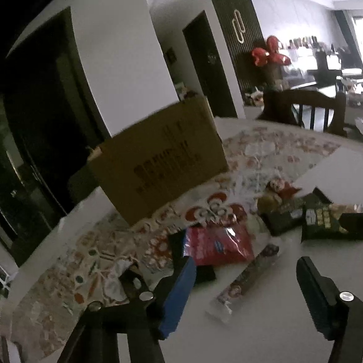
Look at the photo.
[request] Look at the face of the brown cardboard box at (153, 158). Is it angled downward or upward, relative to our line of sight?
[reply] down
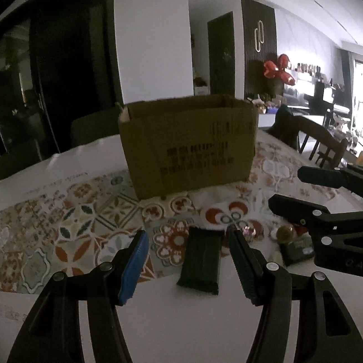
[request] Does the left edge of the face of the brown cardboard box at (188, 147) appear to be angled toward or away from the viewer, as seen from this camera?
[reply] toward
